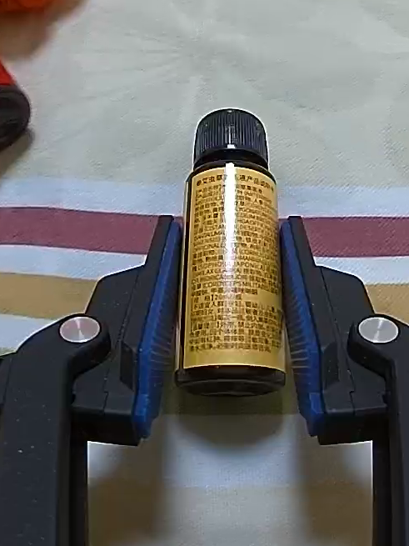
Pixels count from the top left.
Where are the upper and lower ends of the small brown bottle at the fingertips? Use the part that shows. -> column 231, row 109 and column 232, row 395
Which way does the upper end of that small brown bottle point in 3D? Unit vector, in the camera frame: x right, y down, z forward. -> (0.03, -0.91, 0.41)
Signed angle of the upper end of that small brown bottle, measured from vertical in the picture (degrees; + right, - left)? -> 0
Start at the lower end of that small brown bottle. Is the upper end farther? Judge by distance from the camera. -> yes
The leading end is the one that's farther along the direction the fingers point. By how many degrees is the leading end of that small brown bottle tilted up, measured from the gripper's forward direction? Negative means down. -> 32
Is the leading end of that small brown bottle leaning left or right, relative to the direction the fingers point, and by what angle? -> 0°
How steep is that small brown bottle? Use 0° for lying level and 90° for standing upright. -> 2°
